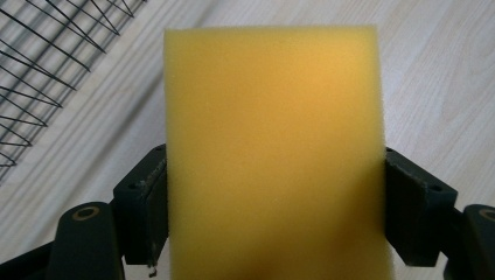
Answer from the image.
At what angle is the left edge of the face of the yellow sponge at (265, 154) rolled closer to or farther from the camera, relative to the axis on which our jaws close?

2 deg closer to the camera.

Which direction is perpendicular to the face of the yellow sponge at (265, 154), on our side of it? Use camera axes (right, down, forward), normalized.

(0.03, 0.02, -1.00)

